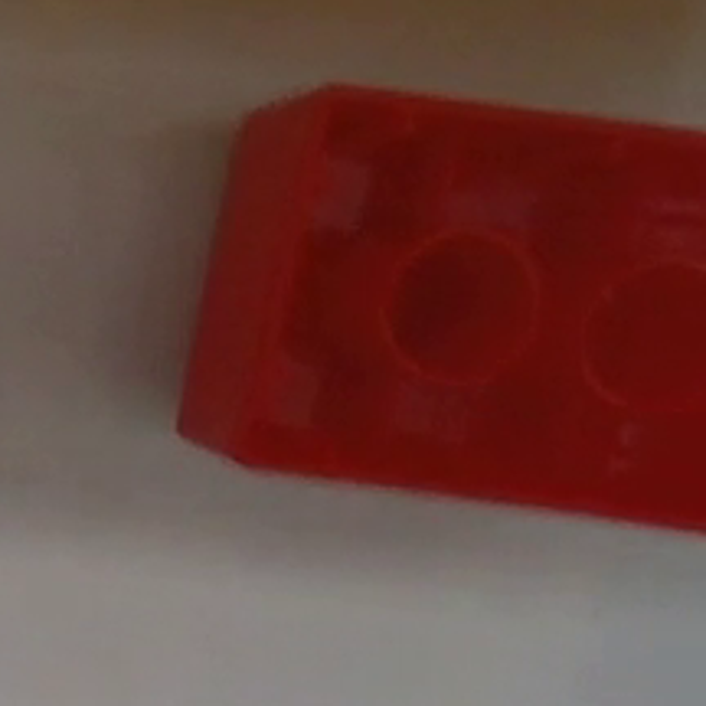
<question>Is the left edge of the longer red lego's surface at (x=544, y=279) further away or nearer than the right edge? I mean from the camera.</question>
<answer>Nearer</answer>
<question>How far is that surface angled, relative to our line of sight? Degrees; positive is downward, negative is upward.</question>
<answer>5</answer>
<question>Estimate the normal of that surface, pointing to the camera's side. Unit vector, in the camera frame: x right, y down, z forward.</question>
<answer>[0.35, 0.11, -0.93]</answer>
